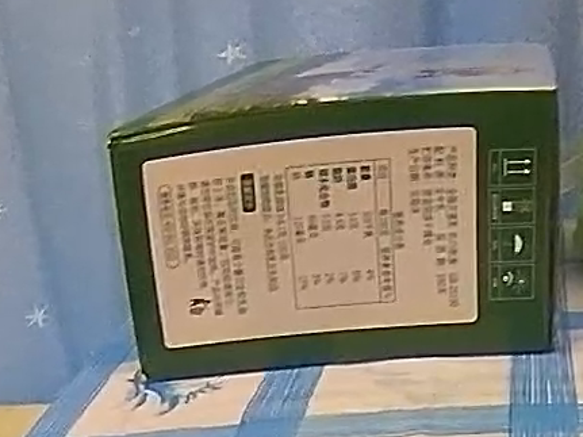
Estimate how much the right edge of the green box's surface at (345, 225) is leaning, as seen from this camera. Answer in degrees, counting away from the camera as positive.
-9
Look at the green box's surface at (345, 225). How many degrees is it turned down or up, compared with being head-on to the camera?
down by 13°
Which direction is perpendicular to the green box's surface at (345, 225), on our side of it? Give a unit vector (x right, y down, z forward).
(-0.21, 0.21, -0.96)
